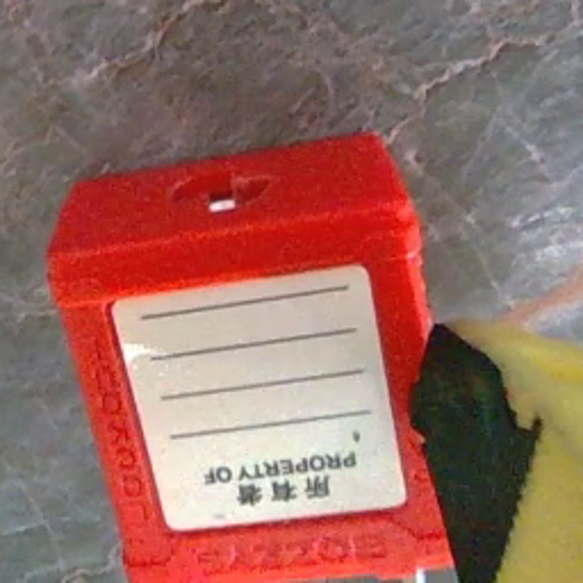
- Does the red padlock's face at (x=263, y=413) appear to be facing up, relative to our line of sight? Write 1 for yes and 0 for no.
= 0
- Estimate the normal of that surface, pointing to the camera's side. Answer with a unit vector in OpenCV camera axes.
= x=0.06, y=0.50, z=-0.87
